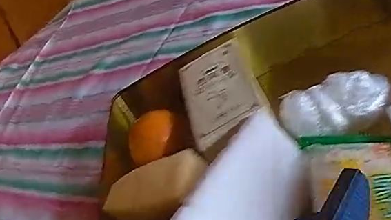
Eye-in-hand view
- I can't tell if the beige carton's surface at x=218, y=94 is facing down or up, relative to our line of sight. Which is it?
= Up
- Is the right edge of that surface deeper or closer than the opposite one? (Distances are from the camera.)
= Closer
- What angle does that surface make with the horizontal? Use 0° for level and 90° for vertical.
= 2°
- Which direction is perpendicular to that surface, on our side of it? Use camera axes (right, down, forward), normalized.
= (-0.48, -0.68, -0.56)
